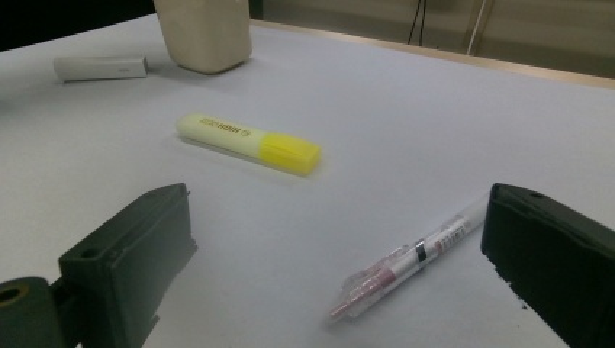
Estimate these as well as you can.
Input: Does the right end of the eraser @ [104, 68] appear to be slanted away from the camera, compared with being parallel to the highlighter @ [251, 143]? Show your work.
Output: Ends: right [148, 68]; left [53, 68]
Axis, left to right (right, down, forward): [0.99, -0.04, 0.13]
Other ends: right [319, 163]; left [177, 122]
Other axis, left to right: [0.91, 0.28, -0.31]
Result: yes
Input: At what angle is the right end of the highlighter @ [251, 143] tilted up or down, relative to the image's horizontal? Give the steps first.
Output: Ends: right [319, 163]; left [177, 122]
Result: 16° down
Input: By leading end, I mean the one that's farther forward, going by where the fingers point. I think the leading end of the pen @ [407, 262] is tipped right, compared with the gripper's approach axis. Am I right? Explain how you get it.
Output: Ends: right [495, 201]; left [323, 318]
Axis, left to right (right, down, forward): [0.84, -0.38, 0.38]
Fingers: [-0.01, -0.31, 0.95]
Result: yes
